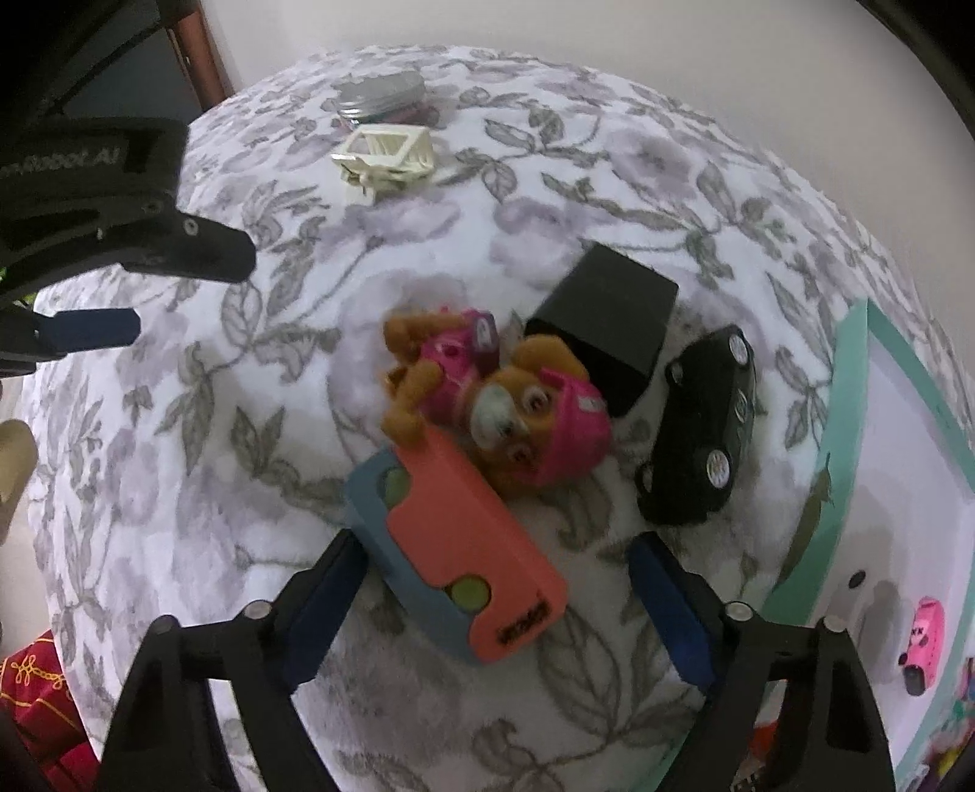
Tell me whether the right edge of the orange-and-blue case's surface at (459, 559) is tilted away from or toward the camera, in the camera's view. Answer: toward
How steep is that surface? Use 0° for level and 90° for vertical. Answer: 10 degrees
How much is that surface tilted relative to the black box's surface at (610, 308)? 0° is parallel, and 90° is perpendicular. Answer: 16 degrees
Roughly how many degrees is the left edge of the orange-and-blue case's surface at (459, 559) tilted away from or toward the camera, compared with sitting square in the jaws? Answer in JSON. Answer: {"direction": "away", "degrees": 9}
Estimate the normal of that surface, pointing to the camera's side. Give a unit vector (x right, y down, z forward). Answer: (-0.17, -0.29, -0.94)
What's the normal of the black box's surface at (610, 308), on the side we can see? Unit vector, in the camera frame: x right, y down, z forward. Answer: (0.01, -0.48, -0.88)
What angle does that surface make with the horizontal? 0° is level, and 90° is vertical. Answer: 6 degrees
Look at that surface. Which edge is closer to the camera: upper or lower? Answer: the lower edge
